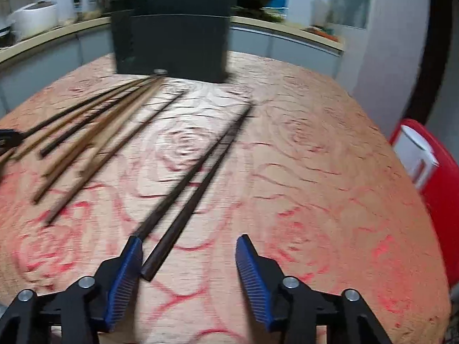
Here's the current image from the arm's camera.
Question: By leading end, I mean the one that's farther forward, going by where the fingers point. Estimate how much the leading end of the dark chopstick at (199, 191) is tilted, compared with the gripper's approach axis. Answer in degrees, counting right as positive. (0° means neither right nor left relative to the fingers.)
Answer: 29

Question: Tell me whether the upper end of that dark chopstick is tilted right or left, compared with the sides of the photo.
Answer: right

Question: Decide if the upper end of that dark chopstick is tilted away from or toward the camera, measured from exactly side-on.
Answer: away

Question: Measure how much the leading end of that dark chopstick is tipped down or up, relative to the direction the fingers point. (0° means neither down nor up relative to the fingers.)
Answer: up by 31 deg

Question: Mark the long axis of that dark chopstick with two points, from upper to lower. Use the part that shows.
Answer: (251, 102) and (145, 279)

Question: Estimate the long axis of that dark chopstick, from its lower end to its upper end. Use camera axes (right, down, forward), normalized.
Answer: [0.30, -0.60, 0.74]

